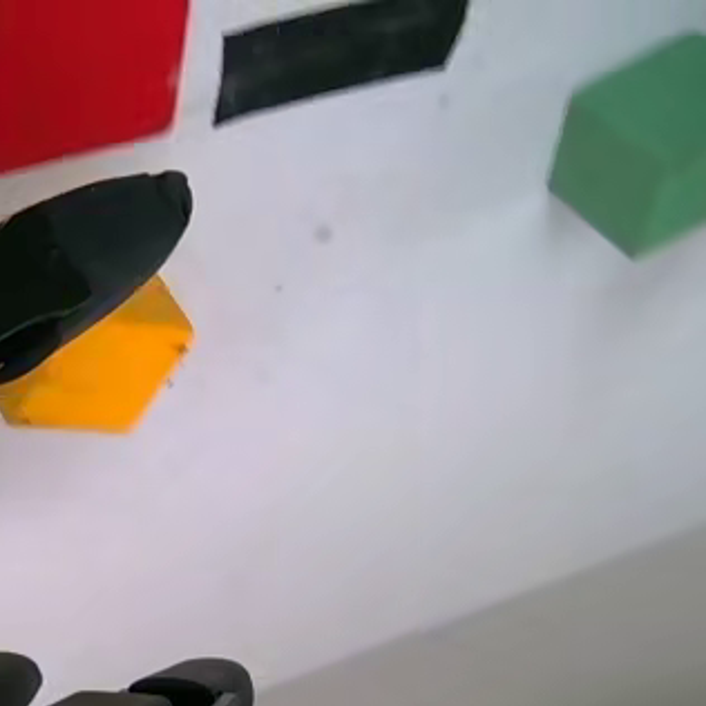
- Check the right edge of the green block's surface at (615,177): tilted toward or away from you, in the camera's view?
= toward
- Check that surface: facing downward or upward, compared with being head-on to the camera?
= down
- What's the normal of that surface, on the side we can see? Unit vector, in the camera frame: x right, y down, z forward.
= x=-0.83, y=0.45, z=-0.32
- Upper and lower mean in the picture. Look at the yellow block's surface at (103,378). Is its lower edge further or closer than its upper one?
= further
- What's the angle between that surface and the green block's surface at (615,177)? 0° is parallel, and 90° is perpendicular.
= 87 degrees
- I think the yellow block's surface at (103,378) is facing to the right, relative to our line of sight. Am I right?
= yes
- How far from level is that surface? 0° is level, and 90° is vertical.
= 2 degrees
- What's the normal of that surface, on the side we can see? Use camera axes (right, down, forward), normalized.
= x=0.51, y=0.72, z=-0.47
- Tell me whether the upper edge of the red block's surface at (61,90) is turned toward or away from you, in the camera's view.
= toward
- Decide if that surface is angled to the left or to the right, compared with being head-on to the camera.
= right
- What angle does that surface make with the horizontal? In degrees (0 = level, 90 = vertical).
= 1 degree
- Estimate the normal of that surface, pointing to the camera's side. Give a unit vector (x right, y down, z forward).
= x=0.51, y=0.70, z=-0.50
